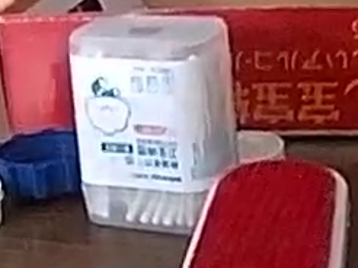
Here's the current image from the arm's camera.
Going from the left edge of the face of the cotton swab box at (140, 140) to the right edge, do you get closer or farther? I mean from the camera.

Closer

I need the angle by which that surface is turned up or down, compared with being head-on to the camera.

Down by 23 degrees

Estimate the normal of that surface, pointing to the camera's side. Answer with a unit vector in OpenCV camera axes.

[-0.43, 0.34, -0.84]

